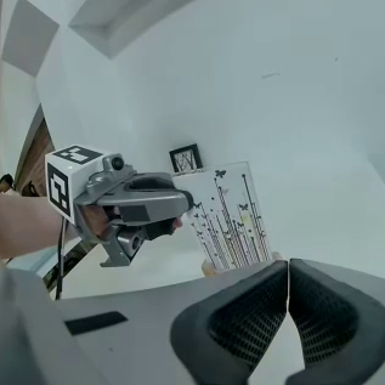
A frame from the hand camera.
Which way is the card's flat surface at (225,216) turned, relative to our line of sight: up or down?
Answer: down
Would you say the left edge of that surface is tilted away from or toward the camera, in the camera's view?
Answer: away from the camera
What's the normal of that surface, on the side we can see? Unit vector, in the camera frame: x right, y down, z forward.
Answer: [-0.51, 0.41, -0.76]
